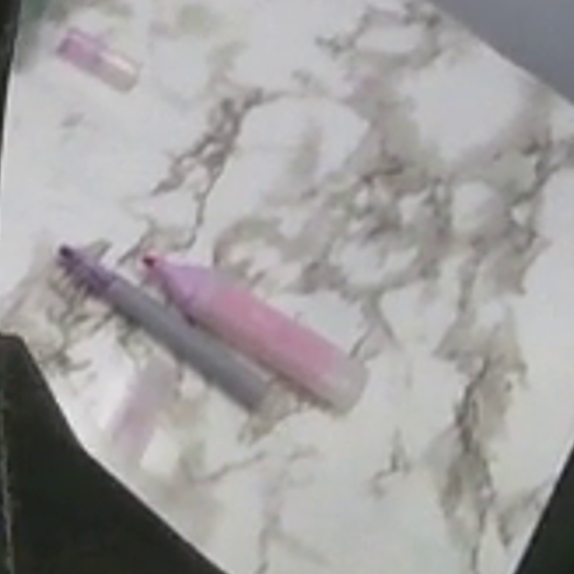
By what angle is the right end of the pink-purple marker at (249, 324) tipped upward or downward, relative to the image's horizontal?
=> Down by 32°.
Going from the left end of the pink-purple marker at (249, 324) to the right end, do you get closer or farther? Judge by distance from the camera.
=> Farther.
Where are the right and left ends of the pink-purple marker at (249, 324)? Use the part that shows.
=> (359, 392) and (144, 259)
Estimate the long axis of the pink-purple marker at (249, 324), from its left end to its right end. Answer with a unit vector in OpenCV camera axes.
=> [0.83, 0.52, 0.19]
